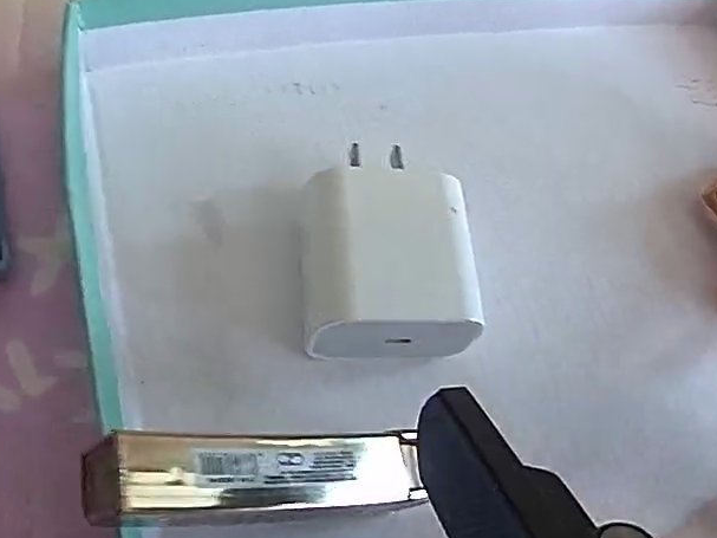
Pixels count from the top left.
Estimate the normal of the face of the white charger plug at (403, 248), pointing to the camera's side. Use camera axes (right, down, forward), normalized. [0.25, -0.42, -0.87]
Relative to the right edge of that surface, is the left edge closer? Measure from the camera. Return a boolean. true
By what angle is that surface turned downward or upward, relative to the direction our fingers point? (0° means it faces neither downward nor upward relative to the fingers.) upward by 45°
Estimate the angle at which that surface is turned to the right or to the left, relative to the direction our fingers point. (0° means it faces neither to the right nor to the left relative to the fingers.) to the right by 1°
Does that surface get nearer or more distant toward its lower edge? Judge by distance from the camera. nearer
